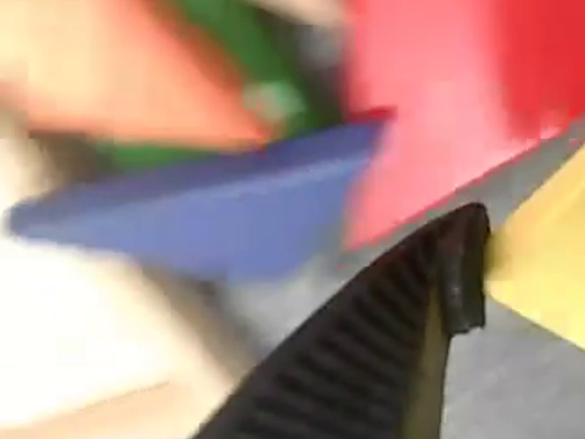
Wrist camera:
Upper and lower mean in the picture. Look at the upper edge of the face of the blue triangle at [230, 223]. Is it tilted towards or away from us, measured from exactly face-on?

towards

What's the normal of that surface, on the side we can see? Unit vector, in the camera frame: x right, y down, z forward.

(-0.06, 0.83, -0.55)

